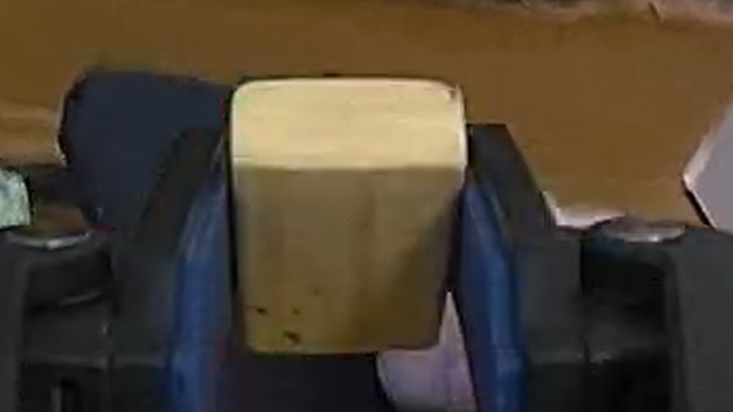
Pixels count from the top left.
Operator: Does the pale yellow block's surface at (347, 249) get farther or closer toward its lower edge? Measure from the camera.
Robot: farther
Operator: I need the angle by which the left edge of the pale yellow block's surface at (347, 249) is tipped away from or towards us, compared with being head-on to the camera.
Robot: 0°
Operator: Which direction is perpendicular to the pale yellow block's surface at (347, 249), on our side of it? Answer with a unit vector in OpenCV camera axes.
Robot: (0.02, 0.55, -0.84)
